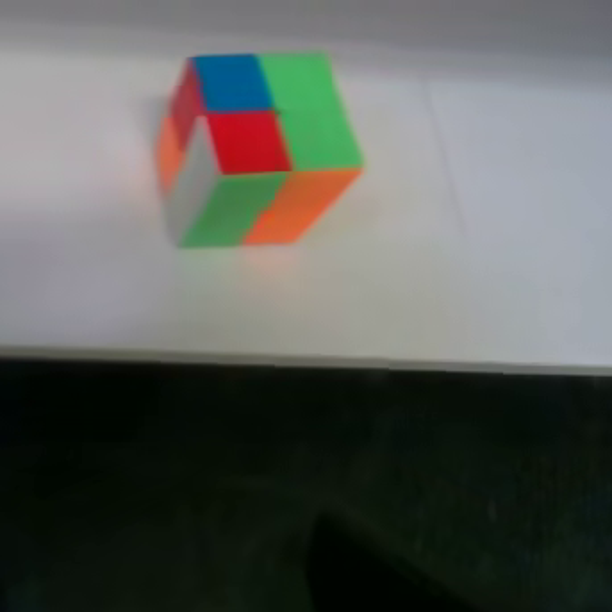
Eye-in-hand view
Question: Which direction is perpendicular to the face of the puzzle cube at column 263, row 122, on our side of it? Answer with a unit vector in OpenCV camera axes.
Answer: [0.42, -0.41, -0.81]

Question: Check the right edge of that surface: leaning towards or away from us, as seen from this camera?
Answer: Away

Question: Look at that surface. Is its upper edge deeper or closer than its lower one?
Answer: Deeper

